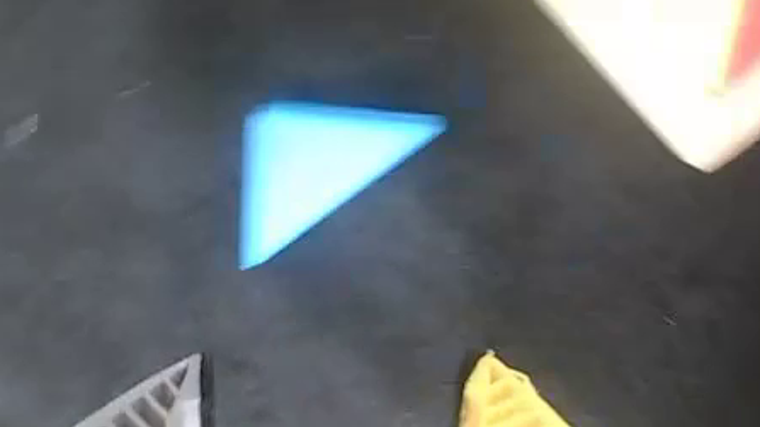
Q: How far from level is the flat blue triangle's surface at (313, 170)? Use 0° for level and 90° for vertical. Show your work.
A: Normal (right, down, forward): [0.10, 0.37, -0.92]
Up: [0.08, 0.33, -0.94]
Result: 3°
